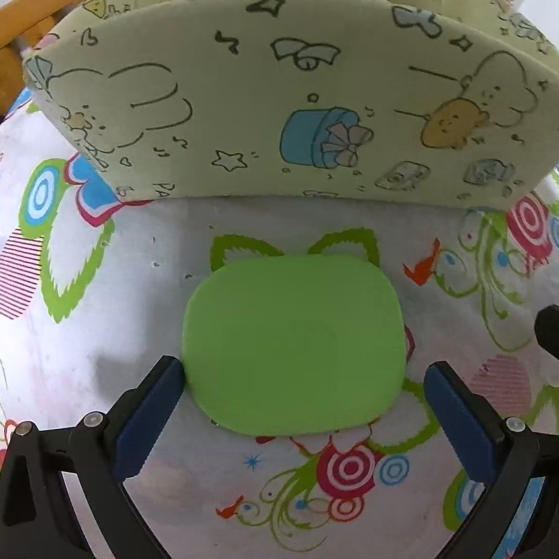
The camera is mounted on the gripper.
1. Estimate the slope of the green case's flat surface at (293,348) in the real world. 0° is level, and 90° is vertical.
1 deg
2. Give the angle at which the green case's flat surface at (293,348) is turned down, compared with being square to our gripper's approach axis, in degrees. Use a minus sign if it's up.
-28
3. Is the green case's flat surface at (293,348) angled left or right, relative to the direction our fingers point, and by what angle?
3 deg right
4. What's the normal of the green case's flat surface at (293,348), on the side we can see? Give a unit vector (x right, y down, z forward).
x=-0.01, y=-0.22, z=-0.98
